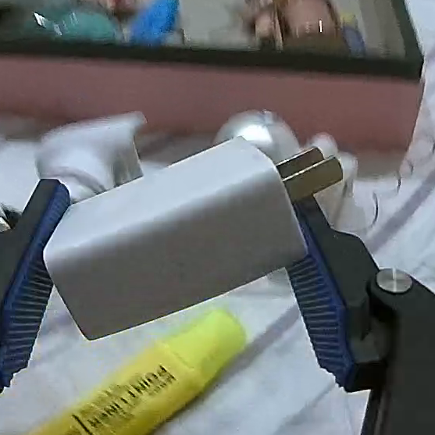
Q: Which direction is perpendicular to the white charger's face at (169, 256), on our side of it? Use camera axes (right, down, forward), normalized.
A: [0.23, 0.32, -0.92]
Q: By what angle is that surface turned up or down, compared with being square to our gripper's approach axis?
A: 14 deg up.
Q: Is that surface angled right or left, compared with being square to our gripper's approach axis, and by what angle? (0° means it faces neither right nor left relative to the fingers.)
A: 8 deg right.
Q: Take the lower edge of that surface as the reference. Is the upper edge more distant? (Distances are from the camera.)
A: No.
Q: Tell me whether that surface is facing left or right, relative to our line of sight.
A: Right.
